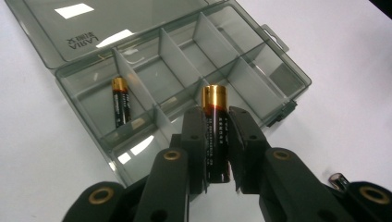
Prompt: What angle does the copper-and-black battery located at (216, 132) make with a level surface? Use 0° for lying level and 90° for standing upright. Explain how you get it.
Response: Ends: upper (213, 85); lower (220, 182)
Axis, lower to upper (right, down, forward): (-0.04, -0.95, 0.30)
Up: (0.22, -0.36, -0.90)
Result: 4°

